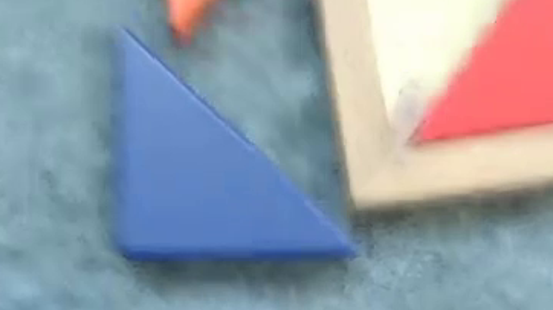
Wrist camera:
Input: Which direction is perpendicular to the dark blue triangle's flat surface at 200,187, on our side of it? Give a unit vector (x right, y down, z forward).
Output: x=0.02, y=-0.25, z=-0.97
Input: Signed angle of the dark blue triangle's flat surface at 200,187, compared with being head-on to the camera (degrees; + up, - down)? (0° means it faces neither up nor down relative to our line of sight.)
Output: 12
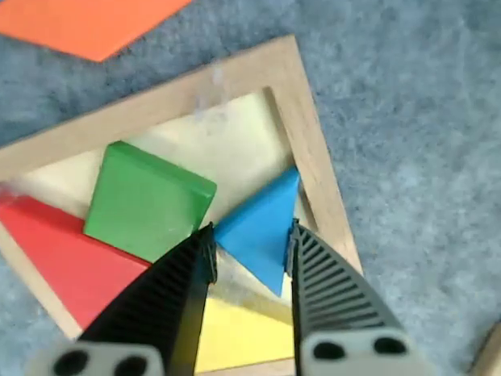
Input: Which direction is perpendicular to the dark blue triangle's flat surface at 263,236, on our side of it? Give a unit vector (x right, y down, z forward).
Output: x=-0.04, y=0.42, z=-0.91
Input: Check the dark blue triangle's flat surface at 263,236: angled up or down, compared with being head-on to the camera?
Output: down
